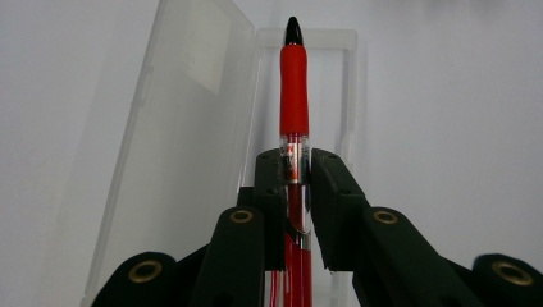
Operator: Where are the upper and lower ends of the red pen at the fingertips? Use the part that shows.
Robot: (292, 17) and (300, 306)
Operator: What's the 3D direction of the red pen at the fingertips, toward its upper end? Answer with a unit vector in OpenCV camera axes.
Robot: x=-0.01, y=-0.98, z=0.18
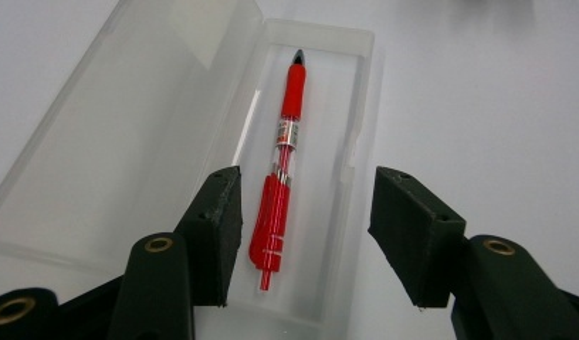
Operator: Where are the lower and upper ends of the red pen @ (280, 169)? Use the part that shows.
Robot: (259, 289) and (302, 50)
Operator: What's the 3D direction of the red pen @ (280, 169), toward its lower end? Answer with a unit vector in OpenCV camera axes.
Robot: x=-0.15, y=0.90, z=-0.41
